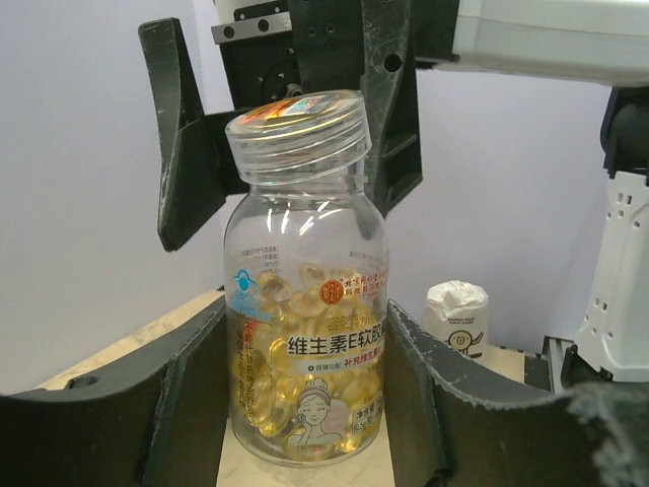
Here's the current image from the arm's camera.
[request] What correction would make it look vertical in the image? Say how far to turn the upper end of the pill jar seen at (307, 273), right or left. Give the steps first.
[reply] Ends: upper (298, 91); lower (317, 465)
Result: Turn it right by 3 degrees.
